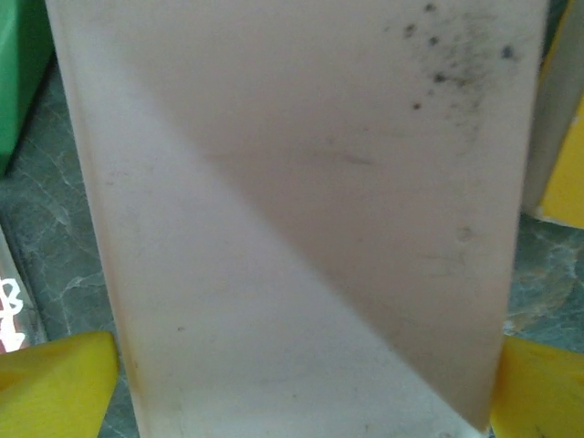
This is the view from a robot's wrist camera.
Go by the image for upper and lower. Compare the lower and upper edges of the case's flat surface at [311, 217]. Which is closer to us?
the upper edge
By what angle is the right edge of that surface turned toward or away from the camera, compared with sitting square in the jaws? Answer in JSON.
{"direction": "toward", "degrees": 3}
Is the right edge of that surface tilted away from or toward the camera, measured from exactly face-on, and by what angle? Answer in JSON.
{"direction": "toward", "degrees": 1}
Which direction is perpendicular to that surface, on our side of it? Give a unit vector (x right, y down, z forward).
[-0.06, 0.27, -0.96]
